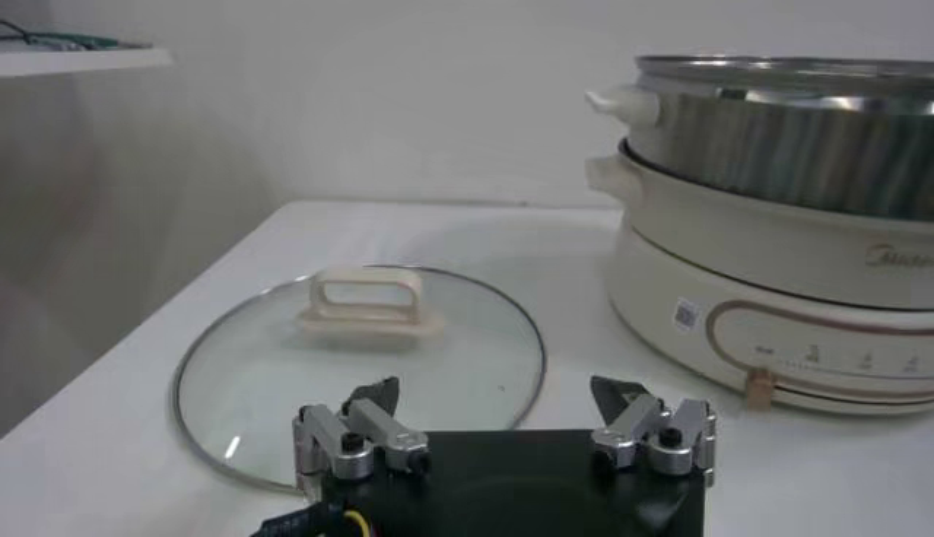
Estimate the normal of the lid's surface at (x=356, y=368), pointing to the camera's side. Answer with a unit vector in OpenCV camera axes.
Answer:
x=0.02, y=-0.90, z=-0.44
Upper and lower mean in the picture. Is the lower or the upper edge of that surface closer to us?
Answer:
the lower edge
